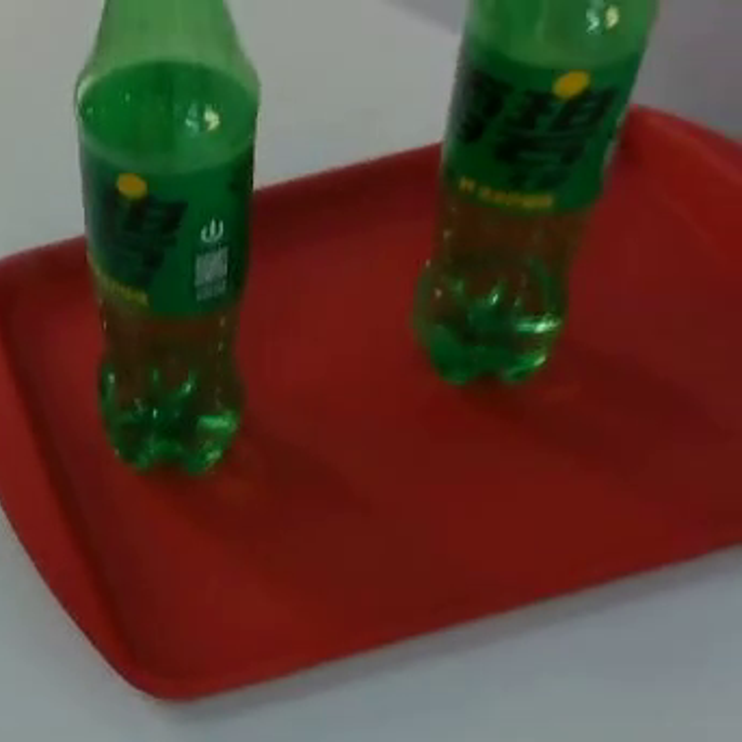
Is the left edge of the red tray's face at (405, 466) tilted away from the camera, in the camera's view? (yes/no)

No

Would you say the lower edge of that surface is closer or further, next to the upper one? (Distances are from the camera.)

Closer

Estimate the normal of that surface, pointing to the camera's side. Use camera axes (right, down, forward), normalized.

x=0.09, y=-0.69, z=-0.71

